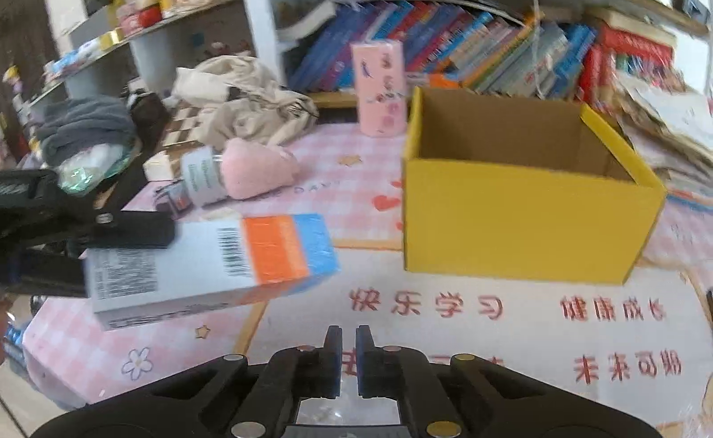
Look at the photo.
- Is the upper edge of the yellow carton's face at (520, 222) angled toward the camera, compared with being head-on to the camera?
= Yes.
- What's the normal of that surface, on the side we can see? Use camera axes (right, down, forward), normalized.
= x=-0.20, y=0.62, z=-0.76
